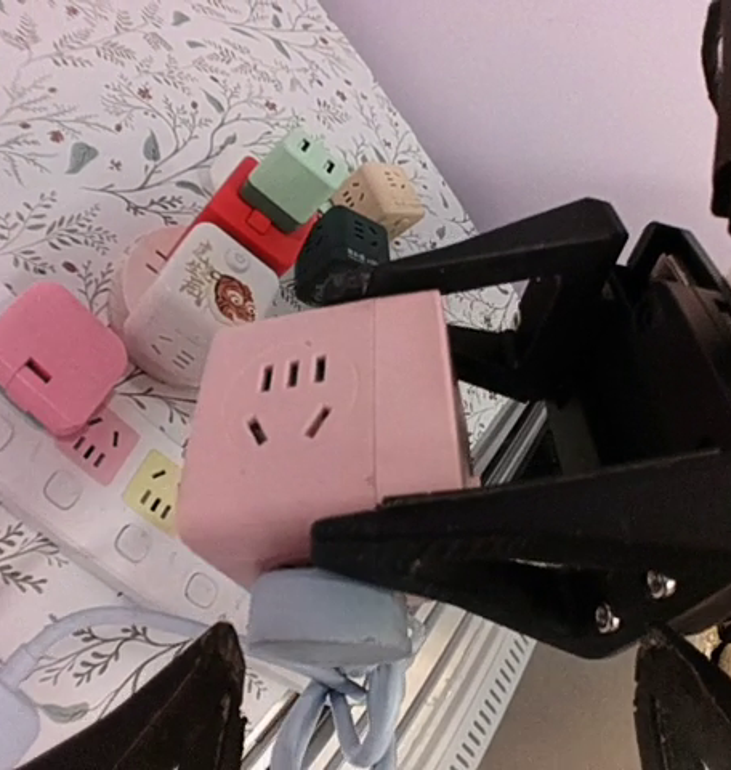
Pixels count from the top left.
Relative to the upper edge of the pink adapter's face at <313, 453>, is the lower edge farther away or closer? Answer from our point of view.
Closer
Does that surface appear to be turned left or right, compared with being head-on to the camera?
Left
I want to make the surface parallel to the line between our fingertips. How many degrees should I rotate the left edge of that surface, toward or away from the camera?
Turn it 7° toward the camera
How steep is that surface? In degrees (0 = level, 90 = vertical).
54°
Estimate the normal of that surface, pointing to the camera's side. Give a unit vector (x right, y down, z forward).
[-0.23, -0.63, -0.74]
